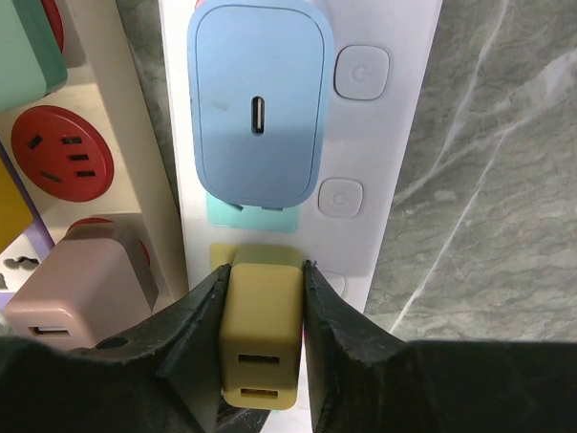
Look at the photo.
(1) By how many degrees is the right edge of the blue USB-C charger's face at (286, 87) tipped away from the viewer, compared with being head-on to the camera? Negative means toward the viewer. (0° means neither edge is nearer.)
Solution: -5
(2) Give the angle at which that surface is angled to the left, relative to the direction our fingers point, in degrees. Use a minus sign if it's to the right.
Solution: 5
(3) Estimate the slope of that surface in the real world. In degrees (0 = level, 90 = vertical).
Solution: 1°
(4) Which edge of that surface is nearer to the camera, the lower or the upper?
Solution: upper
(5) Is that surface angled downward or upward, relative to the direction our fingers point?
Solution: up
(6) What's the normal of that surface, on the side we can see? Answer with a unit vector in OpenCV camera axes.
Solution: [-0.07, 0.51, -0.85]
